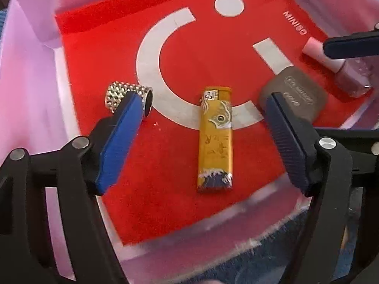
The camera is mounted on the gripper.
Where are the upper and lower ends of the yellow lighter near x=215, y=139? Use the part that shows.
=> x=217, y=86 and x=213, y=191
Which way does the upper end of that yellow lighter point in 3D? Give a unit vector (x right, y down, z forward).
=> (0.08, -0.95, 0.31)
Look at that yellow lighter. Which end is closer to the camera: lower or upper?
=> lower
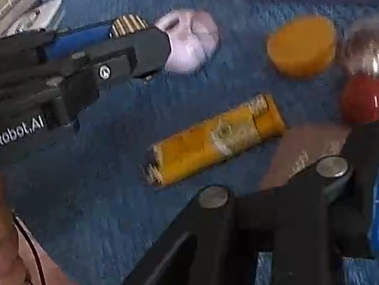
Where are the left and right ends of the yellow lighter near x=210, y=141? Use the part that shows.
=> x=144, y=172 and x=278, y=110
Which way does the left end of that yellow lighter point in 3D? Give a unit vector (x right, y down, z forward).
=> (-0.86, 0.41, 0.32)
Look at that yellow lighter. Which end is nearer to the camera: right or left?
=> right
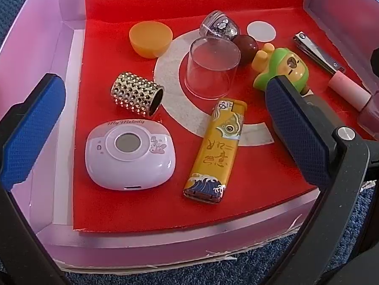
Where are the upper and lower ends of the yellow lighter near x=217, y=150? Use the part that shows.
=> x=231, y=98 and x=201, y=201
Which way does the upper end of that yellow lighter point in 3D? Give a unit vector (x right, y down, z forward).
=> (0.29, -0.81, 0.51)
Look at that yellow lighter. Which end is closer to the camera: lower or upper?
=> lower
